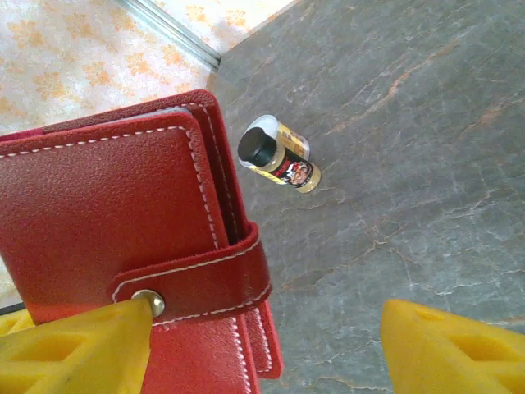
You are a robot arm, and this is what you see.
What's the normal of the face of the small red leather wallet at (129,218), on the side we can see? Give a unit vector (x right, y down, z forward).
x=-0.02, y=0.34, z=-0.94
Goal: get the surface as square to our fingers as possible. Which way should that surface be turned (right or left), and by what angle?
Turn it right by 1 degree.
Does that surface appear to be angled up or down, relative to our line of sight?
Down.
